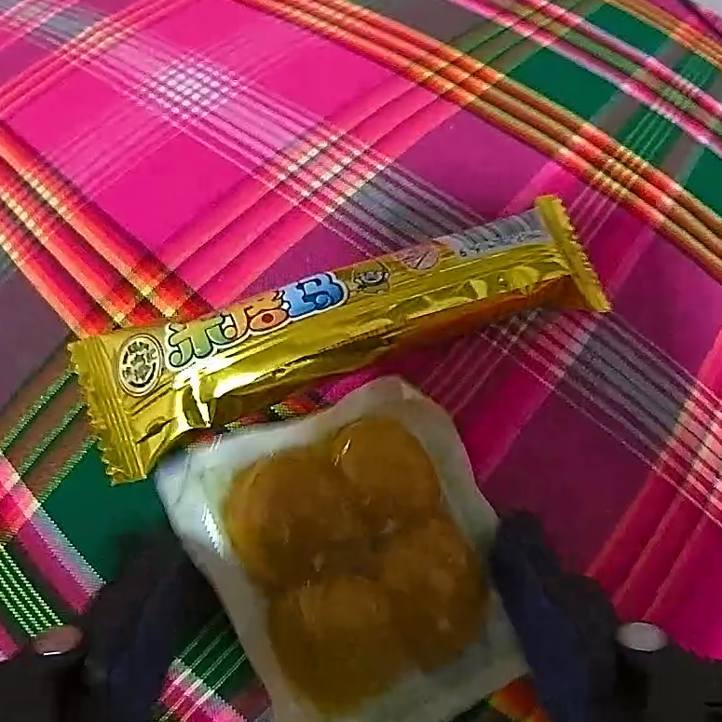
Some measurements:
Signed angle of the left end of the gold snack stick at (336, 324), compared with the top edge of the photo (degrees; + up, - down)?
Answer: -20
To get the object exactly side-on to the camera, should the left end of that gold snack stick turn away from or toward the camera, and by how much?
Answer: Turn it 10 deg away from the camera.
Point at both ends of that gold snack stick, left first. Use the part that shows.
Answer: (87, 416) and (587, 239)
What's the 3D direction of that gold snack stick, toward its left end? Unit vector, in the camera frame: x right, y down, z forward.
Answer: x=-0.93, y=0.34, z=-0.16
